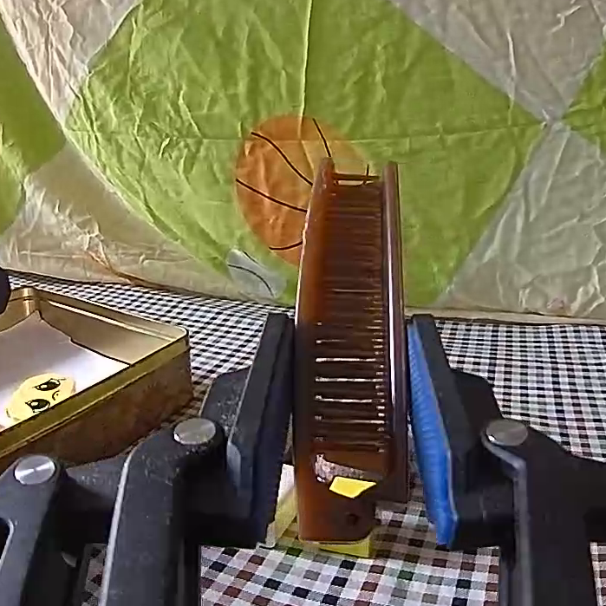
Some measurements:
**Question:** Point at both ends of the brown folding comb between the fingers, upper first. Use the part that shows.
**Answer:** (352, 160) and (350, 542)

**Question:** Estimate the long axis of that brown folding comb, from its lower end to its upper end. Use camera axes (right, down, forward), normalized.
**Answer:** (0.05, -0.89, 0.45)

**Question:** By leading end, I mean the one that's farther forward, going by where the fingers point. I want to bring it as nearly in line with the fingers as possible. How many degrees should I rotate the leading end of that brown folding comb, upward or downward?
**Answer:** turn it down by 37 degrees

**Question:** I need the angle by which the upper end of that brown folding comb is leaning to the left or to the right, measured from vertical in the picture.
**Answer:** 0 degrees

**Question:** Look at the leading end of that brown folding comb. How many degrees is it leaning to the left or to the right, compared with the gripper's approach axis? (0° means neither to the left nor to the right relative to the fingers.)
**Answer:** right by 1 degree

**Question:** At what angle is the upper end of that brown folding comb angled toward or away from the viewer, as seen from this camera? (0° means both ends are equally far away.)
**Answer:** away by 24 degrees

